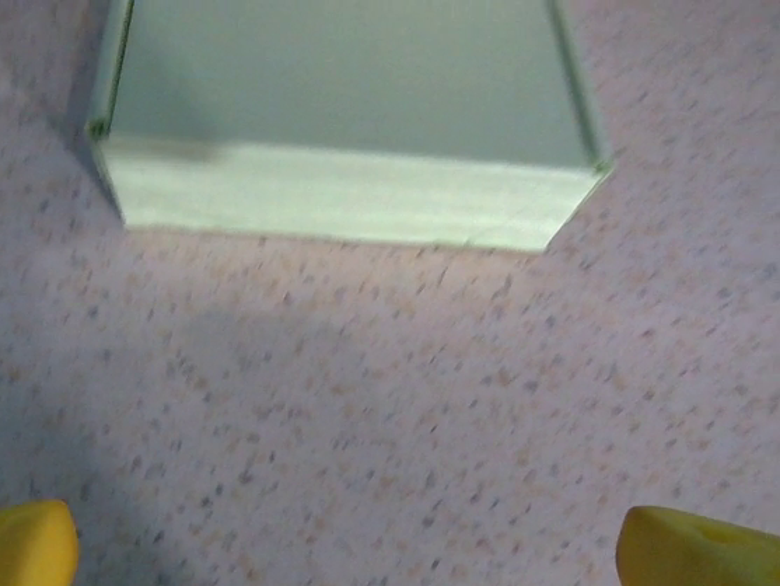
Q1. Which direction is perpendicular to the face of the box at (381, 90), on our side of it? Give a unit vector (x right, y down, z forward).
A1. (0.20, -0.46, -0.87)

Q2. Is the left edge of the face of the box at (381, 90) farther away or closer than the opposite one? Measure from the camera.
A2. Closer

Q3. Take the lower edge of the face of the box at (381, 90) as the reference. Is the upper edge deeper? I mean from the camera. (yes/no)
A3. Yes

